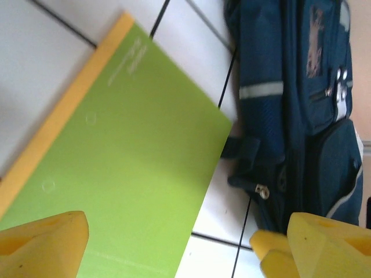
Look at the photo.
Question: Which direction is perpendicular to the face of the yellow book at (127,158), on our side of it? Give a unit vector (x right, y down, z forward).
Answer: [0.68, 0.00, -0.74]

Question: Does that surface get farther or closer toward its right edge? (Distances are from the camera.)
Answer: Farther.

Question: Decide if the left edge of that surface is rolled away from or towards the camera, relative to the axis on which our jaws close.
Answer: Towards.

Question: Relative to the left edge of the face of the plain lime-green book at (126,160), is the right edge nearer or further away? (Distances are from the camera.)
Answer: Further away.

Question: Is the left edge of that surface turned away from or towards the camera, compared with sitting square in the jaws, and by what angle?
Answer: 43° towards.

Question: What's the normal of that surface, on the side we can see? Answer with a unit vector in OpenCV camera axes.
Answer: [0.68, 0.00, -0.74]

